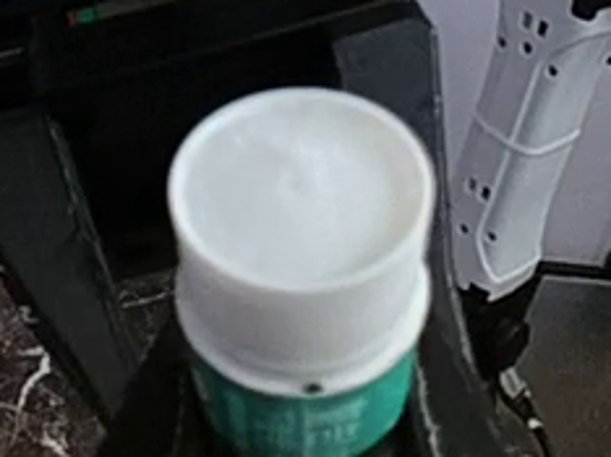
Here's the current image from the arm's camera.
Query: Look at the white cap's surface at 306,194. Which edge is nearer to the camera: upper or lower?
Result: lower
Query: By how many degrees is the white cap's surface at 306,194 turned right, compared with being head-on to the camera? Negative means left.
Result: 0
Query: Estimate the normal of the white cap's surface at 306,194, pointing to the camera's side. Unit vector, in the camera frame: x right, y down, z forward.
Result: x=0.00, y=-0.43, z=-0.90
